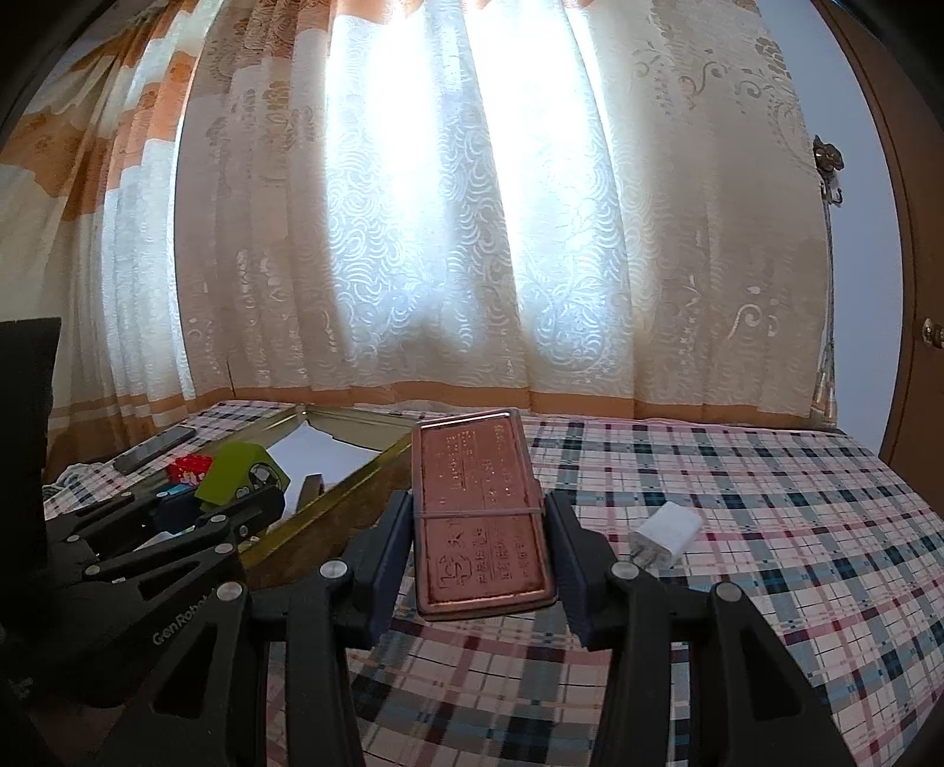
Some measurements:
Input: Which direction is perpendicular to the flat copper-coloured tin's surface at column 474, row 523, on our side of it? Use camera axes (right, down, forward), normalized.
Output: x=-0.13, y=-0.71, z=-0.69
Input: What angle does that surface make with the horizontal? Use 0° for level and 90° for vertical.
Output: 28 degrees
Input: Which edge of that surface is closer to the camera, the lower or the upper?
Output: lower
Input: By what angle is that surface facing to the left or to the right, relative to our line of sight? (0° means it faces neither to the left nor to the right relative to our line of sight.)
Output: left by 8 degrees
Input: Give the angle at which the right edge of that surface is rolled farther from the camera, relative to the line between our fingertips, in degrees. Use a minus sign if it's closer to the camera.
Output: -7
